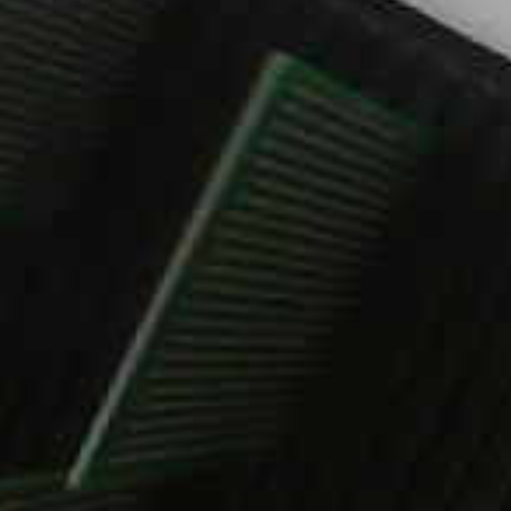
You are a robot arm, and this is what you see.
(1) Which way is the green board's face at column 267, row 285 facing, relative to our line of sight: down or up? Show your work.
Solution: Normal (right, down, forward): [0.82, 0.44, -0.36]
Result: Down.
